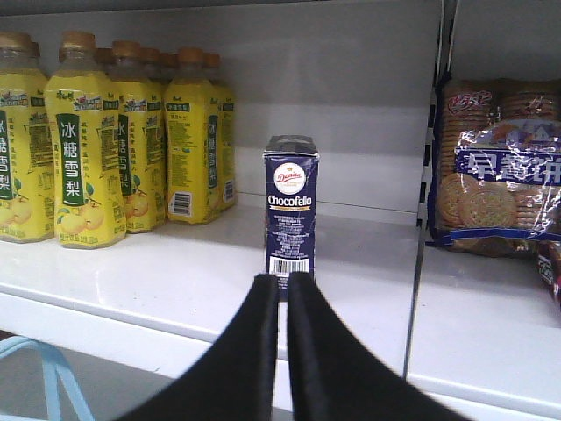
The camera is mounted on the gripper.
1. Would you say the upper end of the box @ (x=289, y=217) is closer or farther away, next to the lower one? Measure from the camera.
closer
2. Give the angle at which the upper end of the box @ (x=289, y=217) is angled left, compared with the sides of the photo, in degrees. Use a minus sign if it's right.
-1
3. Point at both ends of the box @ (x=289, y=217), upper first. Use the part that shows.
(x=290, y=135) and (x=287, y=300)
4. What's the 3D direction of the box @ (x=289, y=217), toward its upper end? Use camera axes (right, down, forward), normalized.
(0.02, -0.97, -0.24)
